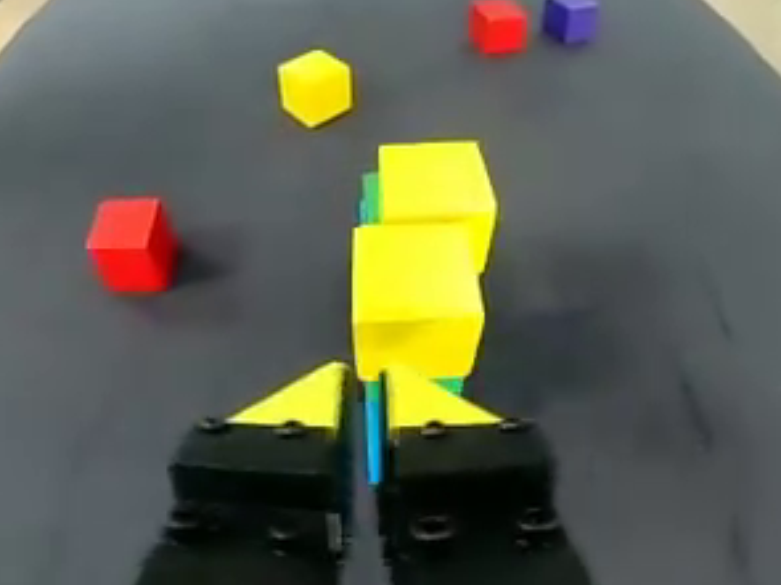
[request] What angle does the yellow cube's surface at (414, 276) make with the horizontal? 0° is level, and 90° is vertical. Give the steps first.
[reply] Normal (right, down, forward): (-0.01, -0.60, -0.80)
Up: (0.00, -0.58, -0.81)
Result: 1 deg
